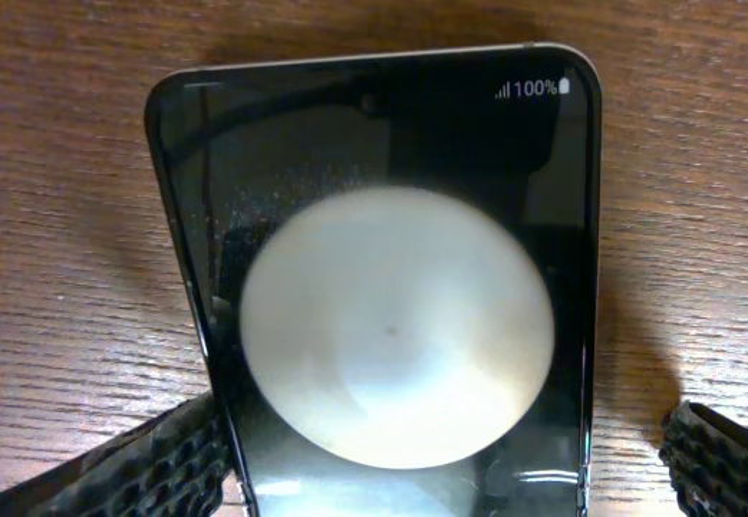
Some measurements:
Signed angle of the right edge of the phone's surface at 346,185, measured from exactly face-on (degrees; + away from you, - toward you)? -15
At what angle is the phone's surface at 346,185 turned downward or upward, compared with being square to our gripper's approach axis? Up by 18°.
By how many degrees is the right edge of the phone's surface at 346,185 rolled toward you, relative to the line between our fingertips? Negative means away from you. 1
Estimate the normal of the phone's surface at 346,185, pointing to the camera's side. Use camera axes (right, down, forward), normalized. [-0.20, 0.15, -0.97]
